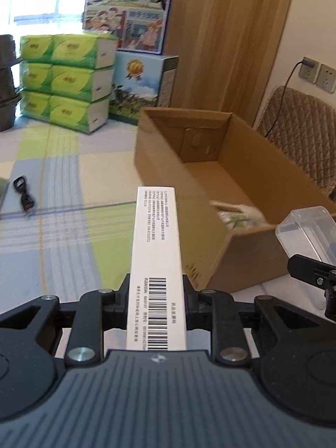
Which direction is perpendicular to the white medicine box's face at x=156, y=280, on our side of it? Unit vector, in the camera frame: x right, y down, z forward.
[0.06, -0.71, -0.70]
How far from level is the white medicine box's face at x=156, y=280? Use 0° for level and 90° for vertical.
7°
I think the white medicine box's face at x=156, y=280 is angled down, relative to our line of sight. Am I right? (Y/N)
N
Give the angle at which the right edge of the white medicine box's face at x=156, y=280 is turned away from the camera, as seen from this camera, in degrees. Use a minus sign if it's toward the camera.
2
